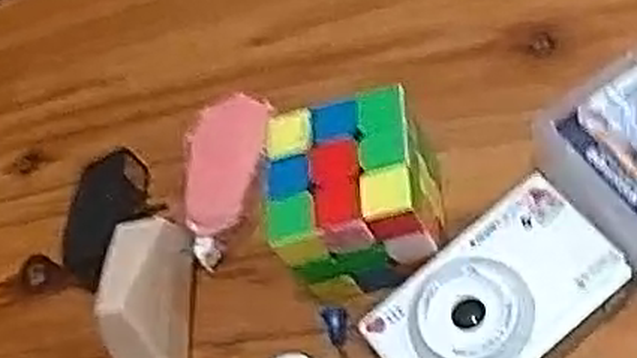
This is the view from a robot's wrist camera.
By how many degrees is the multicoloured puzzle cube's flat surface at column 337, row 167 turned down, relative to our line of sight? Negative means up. -32
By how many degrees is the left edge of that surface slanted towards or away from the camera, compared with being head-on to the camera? 24 deg away from the camera.
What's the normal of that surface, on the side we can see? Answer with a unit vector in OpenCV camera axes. [-0.37, -0.49, -0.79]
